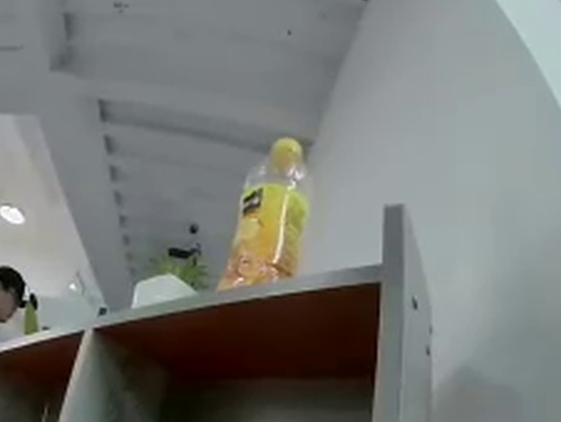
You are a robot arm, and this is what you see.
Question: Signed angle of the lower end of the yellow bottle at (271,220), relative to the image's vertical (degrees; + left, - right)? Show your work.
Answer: Ends: lower (254,296); upper (289,140)
Result: 13

